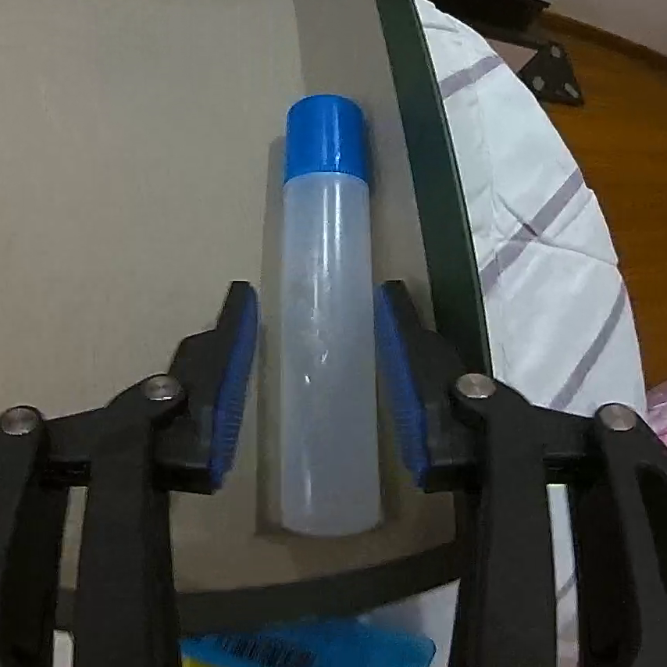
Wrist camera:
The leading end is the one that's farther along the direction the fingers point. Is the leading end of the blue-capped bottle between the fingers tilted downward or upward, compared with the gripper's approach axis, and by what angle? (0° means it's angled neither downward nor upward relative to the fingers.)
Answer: 48° up
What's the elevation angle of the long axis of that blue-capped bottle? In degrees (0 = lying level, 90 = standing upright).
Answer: 0°
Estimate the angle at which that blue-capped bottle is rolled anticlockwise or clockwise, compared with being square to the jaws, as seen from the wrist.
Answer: 1° clockwise
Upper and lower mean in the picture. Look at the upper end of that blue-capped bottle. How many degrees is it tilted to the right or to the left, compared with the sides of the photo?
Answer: 0°
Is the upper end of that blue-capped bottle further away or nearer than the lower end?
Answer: further away
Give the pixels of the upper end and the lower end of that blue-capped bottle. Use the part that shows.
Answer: (x=327, y=94) and (x=323, y=535)
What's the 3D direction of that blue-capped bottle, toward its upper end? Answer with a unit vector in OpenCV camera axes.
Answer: [0.00, -0.99, 0.12]
